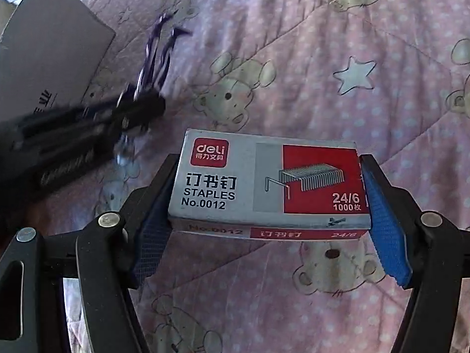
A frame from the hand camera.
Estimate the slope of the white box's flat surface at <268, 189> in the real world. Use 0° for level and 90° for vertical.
32 degrees.
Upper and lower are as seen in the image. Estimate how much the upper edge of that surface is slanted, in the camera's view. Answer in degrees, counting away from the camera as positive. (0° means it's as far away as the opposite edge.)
28
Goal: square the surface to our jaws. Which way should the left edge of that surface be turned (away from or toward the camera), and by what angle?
Turn it 4 degrees away from the camera.
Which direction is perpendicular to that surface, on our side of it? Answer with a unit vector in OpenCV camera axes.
(-0.01, -0.50, -0.87)
